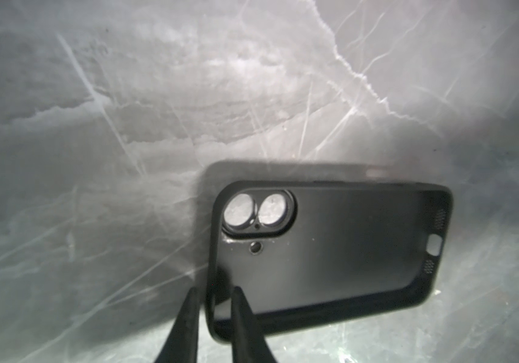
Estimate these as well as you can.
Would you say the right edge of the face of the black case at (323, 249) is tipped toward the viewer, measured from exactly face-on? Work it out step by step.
Normal (right, down, forward): x=0.44, y=0.17, z=-0.88
Result: No
